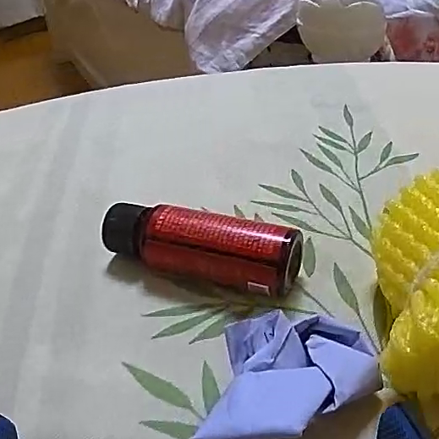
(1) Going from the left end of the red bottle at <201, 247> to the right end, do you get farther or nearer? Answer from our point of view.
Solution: nearer
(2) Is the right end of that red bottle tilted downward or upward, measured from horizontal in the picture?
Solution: down
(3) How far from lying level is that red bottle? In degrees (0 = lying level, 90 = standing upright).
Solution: 1°
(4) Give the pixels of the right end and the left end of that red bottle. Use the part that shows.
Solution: <299, 269> and <103, 225>
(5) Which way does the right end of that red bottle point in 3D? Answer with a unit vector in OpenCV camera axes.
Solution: [0.92, 0.19, -0.33]
